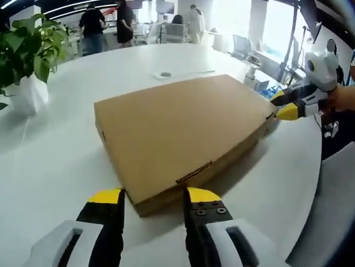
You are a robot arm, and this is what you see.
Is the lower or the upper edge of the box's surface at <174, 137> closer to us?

the lower edge

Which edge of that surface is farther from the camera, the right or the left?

the right edge

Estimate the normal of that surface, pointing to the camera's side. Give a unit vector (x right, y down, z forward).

(0.13, -0.69, -0.72)

